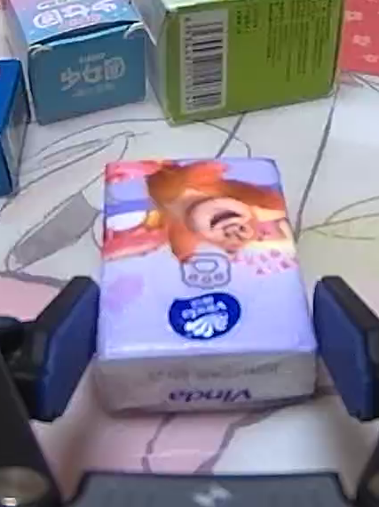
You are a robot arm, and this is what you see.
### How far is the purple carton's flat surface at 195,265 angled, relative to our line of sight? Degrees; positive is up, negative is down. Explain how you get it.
Normal (right, down, forward): (-0.03, -0.64, -0.77)
Result: 38

